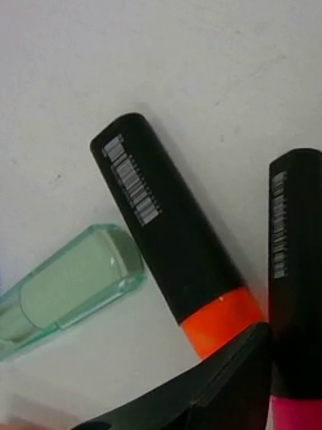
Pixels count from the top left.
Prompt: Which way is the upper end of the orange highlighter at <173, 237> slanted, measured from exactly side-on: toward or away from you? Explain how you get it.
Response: Ends: upper <109, 121>; lower <232, 342>
Axis, lower to upper (right, down, forward): [-0.43, -0.83, 0.36]
Result: away

